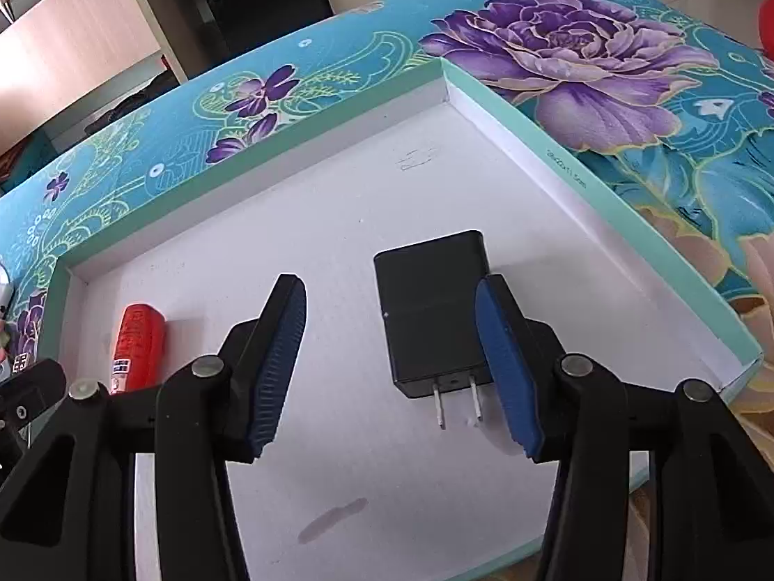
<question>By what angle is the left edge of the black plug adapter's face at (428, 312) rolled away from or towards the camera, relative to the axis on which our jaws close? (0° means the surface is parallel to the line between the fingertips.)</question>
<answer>Away from the camera by 12°.</answer>
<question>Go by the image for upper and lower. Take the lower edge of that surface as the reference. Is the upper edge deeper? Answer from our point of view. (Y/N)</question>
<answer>Y</answer>
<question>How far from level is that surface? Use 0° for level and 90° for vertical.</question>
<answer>5°.</answer>
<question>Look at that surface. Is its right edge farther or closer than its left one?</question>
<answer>Closer.</answer>
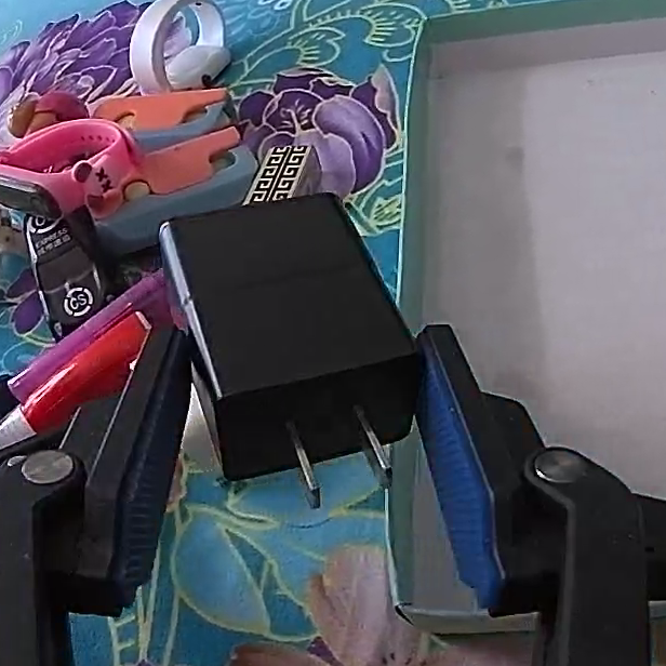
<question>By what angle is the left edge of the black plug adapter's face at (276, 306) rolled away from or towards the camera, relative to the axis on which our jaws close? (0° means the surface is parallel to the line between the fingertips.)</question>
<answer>Away from the camera by 2°.</answer>
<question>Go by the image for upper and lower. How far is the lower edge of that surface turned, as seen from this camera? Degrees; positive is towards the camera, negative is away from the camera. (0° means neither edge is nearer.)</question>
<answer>43</answer>
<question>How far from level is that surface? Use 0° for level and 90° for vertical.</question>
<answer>16°.</answer>
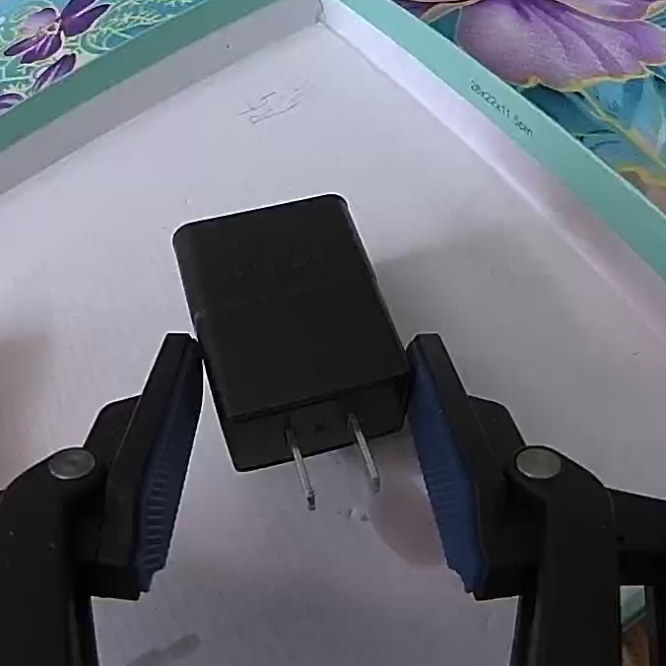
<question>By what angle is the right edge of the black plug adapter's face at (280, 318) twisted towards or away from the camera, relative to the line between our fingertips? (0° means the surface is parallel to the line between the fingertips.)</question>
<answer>Towards the camera by 4°.</answer>
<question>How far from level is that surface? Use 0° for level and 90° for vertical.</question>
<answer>12°.</answer>
